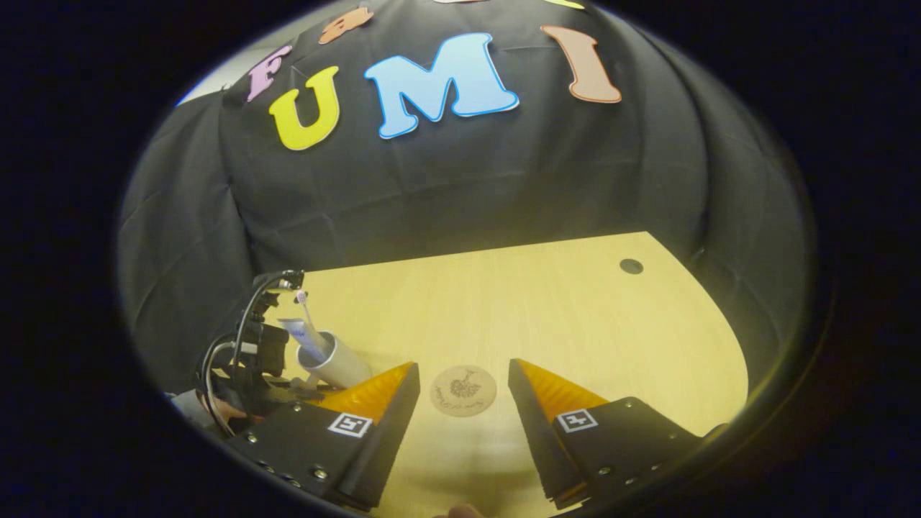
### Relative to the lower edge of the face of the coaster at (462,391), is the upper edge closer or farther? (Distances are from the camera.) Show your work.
Normal (right, down, forward): x=-0.21, y=-0.81, z=-0.55
Result: Farther

